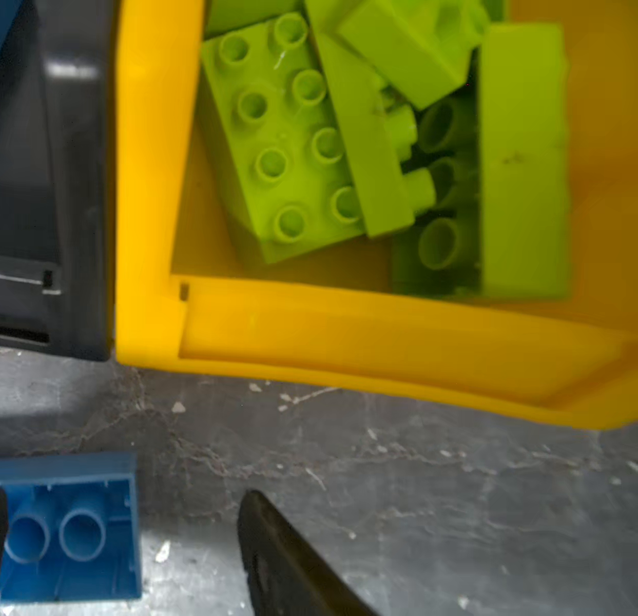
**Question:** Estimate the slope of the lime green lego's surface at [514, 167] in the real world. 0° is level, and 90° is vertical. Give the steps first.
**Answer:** Normal (right, down, forward): [0.45, -0.06, -0.89]
Up: [0.44, -0.03, -0.90]
Result: 2 deg

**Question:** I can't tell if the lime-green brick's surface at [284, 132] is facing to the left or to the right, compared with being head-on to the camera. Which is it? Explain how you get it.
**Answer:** Normal (right, down, forward): [0.41, -0.02, -0.91]
Result: to the right

